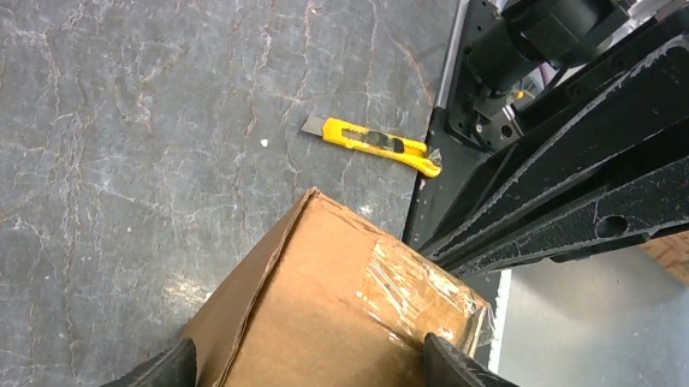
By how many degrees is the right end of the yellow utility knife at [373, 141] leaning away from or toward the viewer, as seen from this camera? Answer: away by 26°
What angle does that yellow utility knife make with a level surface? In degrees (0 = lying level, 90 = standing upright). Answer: 0°
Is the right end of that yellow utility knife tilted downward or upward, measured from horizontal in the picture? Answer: down
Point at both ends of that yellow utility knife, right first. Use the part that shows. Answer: [443, 163] and [303, 120]
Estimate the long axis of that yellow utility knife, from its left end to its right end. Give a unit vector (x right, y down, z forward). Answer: x=0.88, y=0.22, z=0.41
